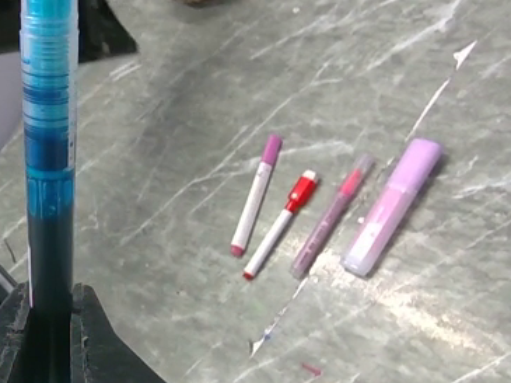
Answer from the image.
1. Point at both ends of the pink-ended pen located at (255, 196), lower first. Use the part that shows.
(235, 255) and (276, 135)
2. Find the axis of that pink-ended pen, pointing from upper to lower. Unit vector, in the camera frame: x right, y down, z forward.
[-0.29, 0.90, -0.33]
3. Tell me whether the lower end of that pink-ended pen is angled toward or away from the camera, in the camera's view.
Toward
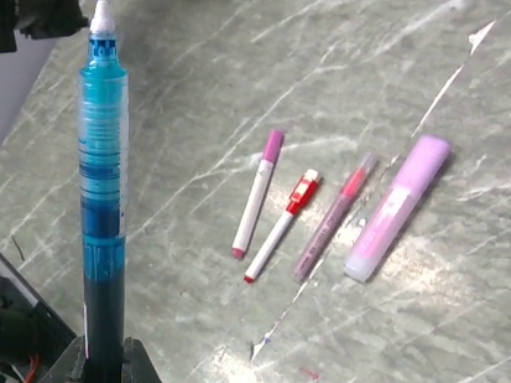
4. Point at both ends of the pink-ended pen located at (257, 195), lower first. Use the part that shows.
(236, 258) and (278, 129)
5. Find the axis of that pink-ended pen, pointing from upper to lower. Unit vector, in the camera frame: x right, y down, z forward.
[-0.28, 0.92, -0.26]
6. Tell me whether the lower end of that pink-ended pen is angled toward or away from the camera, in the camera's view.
Toward
